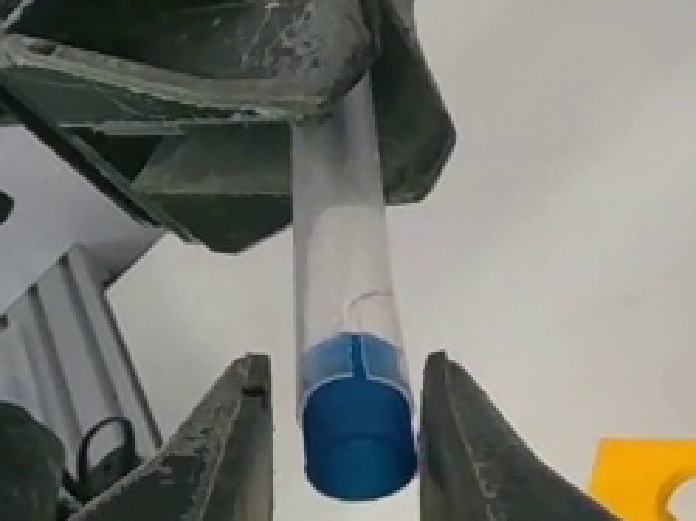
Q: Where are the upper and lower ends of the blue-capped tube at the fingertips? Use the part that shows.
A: x=328, y=85 and x=364, y=498
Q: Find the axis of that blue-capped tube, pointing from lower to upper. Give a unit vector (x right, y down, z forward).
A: (-0.06, -0.65, 0.76)
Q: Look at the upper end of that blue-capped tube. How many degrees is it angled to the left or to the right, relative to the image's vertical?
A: Left by 5°.
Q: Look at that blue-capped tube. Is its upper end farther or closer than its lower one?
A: Farther.
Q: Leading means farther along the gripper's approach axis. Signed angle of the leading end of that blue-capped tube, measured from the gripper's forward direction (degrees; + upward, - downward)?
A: -11
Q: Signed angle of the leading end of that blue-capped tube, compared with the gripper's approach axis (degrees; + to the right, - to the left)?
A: -4
